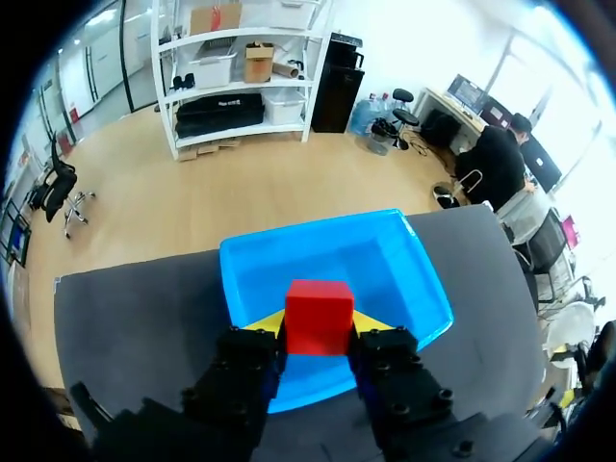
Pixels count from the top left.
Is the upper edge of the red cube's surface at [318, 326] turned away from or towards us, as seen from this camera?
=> towards
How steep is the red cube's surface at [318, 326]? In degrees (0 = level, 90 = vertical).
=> 39 degrees
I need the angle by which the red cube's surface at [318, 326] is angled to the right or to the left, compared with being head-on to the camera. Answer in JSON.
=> {"direction": "right", "degrees": 3}
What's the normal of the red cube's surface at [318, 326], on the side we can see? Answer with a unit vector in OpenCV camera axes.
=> (0.00, 0.10, -1.00)
